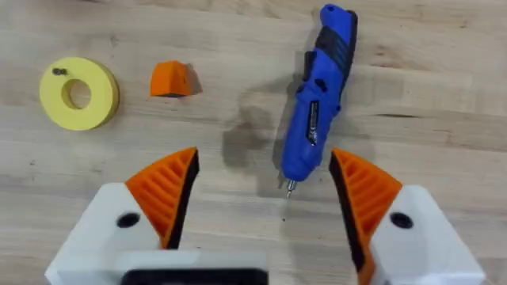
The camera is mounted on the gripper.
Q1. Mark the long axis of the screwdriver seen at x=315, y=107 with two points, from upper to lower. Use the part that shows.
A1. x=345, y=7 and x=288, y=197

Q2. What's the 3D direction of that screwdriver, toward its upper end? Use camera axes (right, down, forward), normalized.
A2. (0.27, -0.96, -0.09)

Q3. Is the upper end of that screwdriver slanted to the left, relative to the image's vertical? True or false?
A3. False

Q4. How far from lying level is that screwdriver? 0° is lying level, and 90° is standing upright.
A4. 3 degrees

